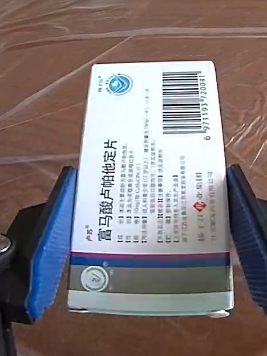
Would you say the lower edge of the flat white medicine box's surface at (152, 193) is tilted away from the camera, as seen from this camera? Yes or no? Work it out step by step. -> Normal (right, down, forward): (-0.08, -0.33, -0.94)
Result: No.
